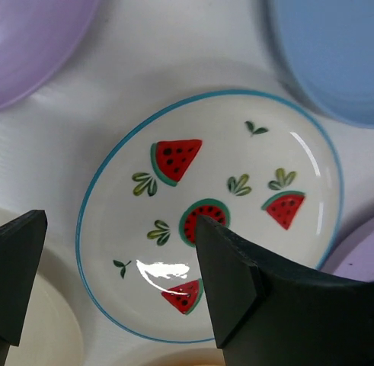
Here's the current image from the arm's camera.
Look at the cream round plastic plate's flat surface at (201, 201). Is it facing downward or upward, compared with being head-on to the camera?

down

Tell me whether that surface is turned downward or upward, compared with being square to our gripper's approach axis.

up

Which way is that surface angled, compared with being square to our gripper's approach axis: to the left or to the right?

right

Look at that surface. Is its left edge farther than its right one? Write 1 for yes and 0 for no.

0

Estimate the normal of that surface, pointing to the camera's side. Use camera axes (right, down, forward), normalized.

x=0.35, y=0.34, z=-0.87

